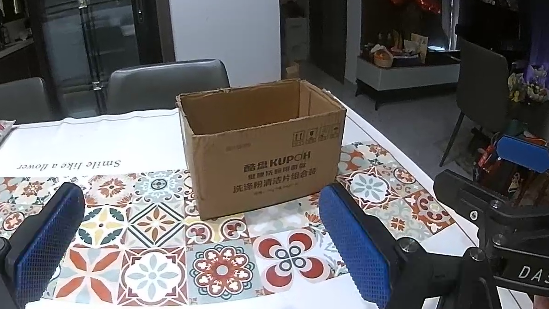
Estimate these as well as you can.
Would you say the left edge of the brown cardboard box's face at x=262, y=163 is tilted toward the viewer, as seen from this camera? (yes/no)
Yes
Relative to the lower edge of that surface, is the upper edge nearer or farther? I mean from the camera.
Nearer
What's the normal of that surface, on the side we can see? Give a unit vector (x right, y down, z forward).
x=0.38, y=0.55, z=-0.74
